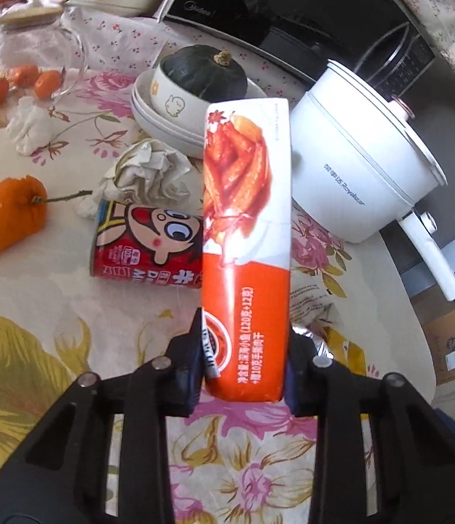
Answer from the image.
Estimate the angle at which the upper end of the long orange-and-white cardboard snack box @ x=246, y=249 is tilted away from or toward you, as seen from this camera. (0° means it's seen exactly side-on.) Toward by 2 degrees.
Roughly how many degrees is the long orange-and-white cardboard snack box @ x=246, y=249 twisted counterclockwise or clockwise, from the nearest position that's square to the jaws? CCW by 1 degree.
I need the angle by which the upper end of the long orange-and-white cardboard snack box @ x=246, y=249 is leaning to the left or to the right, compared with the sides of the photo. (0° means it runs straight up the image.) Left by 1 degree.
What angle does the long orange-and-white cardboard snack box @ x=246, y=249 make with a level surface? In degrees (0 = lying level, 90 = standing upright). 30 degrees.
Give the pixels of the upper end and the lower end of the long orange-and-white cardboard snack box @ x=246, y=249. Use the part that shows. x=243, y=97 and x=248, y=402
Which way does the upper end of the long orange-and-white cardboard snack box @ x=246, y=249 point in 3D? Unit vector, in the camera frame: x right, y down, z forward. (-0.02, -1.00, -0.07)
